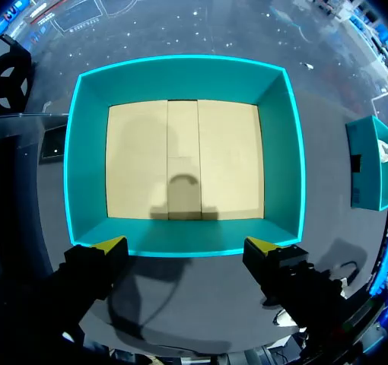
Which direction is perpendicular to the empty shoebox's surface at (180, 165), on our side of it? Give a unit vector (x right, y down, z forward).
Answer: (0.04, 0.02, -1.00)
